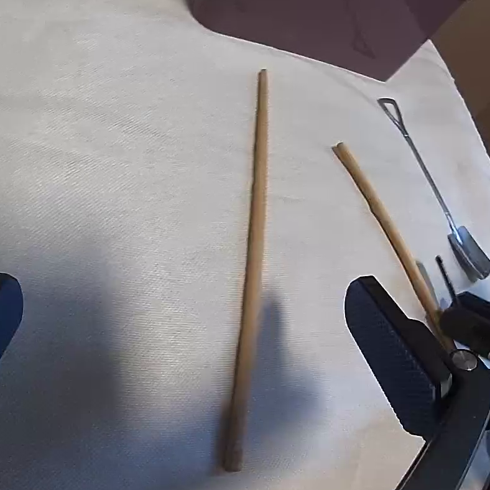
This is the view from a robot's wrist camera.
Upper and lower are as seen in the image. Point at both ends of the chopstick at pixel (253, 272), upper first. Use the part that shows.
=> (262, 69) and (228, 471)
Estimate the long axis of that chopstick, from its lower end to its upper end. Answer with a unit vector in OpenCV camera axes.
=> (0.07, -0.91, 0.41)
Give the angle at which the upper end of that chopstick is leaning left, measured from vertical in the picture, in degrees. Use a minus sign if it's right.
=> -5
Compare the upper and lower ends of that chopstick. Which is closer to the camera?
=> lower
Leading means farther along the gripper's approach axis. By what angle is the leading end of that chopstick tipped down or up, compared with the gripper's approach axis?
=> 39° up
